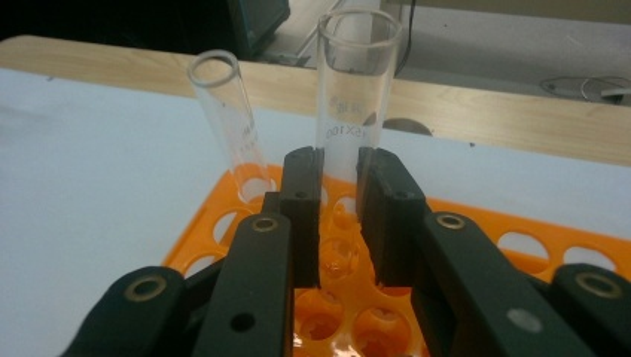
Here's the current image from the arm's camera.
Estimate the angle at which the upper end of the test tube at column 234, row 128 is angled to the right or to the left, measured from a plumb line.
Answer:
left by 3°
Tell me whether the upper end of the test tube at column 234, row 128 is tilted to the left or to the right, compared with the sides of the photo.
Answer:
left
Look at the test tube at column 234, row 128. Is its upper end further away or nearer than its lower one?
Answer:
nearer
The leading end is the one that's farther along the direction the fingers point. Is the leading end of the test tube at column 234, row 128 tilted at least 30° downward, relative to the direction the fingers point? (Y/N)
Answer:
Y
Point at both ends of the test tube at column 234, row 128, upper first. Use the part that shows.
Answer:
column 204, row 52 and column 261, row 197
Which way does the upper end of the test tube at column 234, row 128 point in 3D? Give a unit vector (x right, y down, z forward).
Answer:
[-0.05, -0.54, -0.84]
